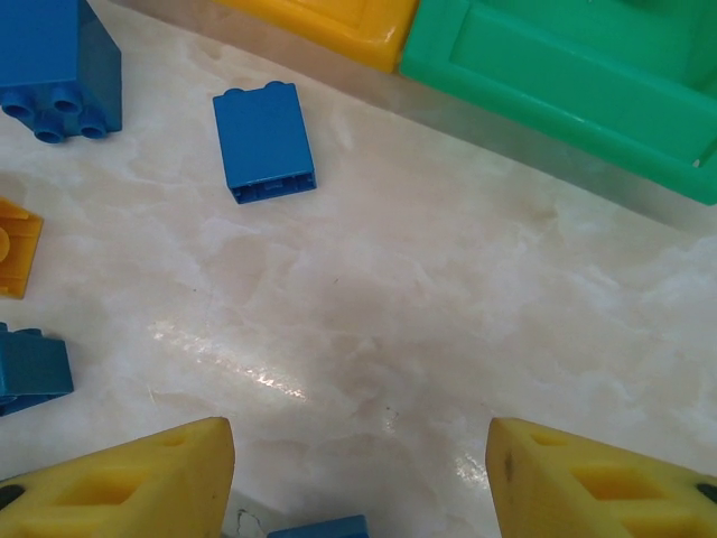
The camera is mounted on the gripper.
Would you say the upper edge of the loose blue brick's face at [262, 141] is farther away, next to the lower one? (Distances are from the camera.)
Yes
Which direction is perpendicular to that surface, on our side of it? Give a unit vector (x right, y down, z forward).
x=0.03, y=-0.25, z=-0.97
